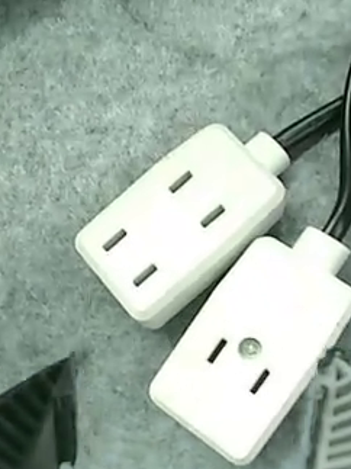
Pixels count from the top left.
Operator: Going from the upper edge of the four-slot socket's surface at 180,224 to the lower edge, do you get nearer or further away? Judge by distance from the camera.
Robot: nearer
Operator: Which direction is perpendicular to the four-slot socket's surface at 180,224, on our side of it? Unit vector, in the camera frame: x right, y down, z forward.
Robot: [-0.12, -0.25, -0.96]
